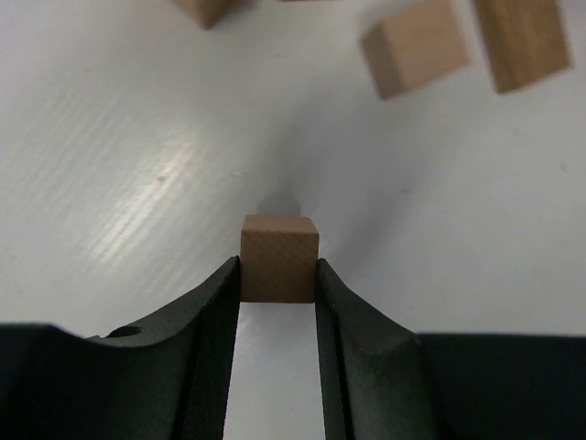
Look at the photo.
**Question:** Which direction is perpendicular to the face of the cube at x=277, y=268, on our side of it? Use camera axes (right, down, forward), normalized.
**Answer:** x=0.11, y=0.08, z=-0.99

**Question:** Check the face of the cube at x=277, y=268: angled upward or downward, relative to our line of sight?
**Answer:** downward

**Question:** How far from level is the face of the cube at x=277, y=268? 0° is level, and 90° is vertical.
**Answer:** 6°

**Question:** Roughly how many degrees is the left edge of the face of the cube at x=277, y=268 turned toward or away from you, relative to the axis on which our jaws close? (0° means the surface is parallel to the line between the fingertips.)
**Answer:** 7° toward me

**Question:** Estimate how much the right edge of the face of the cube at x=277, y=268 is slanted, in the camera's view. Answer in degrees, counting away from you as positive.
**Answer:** 4

